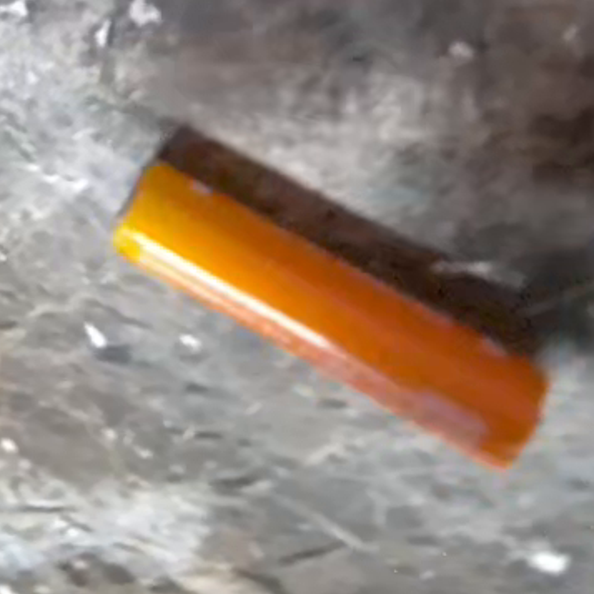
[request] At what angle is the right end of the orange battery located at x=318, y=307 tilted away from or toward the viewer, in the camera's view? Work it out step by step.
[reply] Ends: right x=531, y=434; left x=131, y=196
Axis, left to right (right, down, forward): [0.87, 0.48, 0.06]
Result: away from the viewer by 5 deg
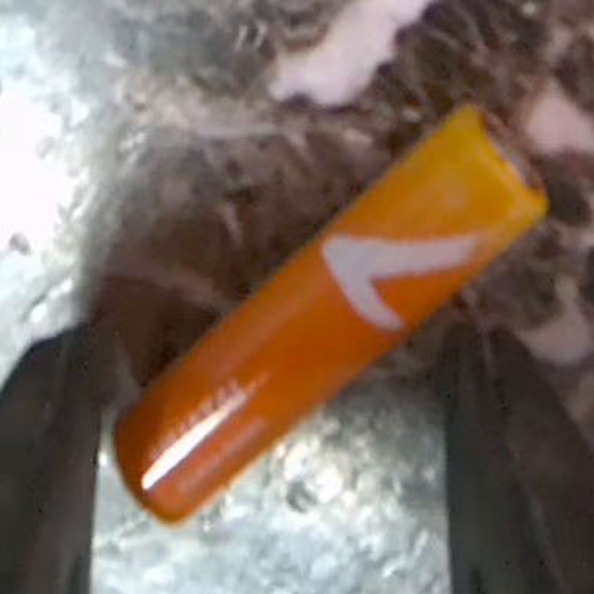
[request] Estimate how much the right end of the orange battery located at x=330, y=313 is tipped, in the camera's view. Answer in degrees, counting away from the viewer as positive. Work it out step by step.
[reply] Ends: right x=511, y=150; left x=131, y=491
Axis, left to right (right, down, forward): [0.71, -0.55, -0.43]
Result: -26
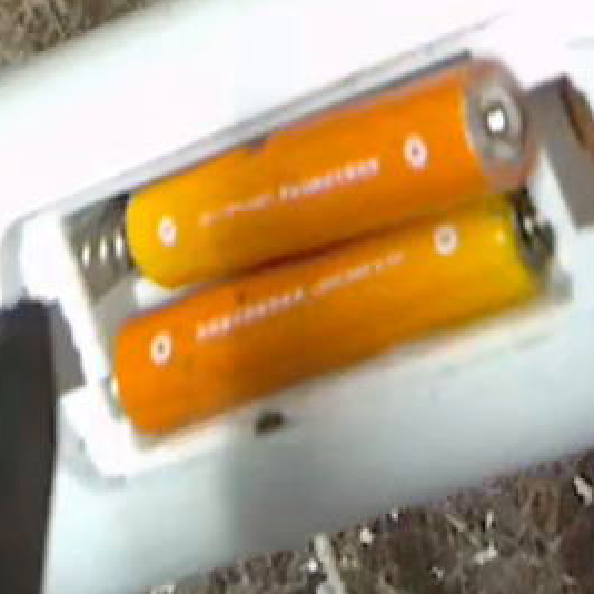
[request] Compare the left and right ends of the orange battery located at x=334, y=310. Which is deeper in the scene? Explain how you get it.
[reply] Ends: left x=114, y=387; right x=545, y=236
Axis, right to left (right, down, forward): [-0.87, 0.25, 0.42]
Result: the left end
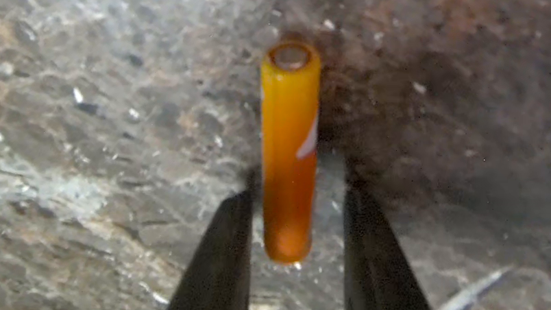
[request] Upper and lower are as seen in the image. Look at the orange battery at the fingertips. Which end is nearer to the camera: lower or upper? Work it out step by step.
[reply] Ends: upper x=293, y=41; lower x=284, y=263
Axis, lower to upper (right, down, forward): [0.01, -0.72, -0.69]
Result: the upper end
